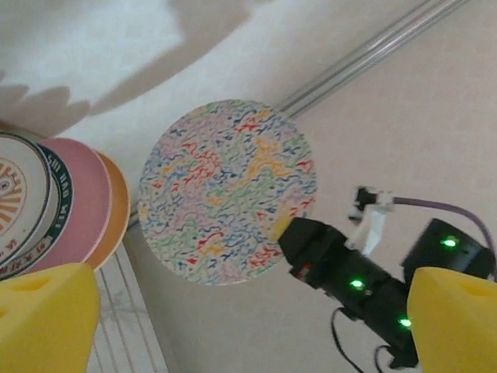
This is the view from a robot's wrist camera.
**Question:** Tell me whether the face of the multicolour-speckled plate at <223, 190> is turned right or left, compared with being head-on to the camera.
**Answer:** Left

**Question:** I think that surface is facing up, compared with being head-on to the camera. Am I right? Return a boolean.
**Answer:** True

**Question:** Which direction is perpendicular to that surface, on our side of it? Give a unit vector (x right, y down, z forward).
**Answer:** (-0.33, -0.26, -0.91)

